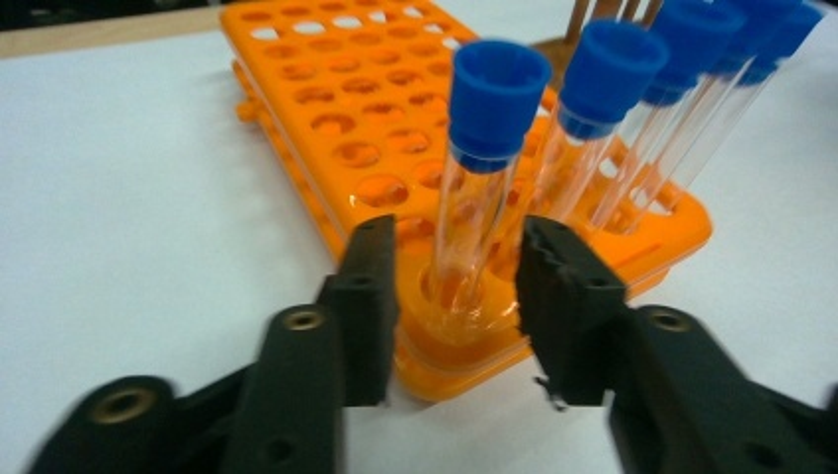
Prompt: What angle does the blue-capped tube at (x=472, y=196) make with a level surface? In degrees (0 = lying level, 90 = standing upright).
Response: 88 degrees

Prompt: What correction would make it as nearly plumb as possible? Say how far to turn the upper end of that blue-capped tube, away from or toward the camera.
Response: turn it 2 degrees away from the camera

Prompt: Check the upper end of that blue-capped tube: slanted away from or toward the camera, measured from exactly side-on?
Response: toward

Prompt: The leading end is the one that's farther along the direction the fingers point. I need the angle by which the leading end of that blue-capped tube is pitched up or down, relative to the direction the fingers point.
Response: 57 degrees down

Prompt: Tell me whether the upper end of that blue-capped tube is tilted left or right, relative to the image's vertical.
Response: right

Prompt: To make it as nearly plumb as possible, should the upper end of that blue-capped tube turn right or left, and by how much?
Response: turn it 1 degree right

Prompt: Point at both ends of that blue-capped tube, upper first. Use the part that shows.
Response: (x=503, y=42) and (x=443, y=340)

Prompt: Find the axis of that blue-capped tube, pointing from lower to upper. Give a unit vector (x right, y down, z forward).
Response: x=0.05, y=-0.63, z=-0.77

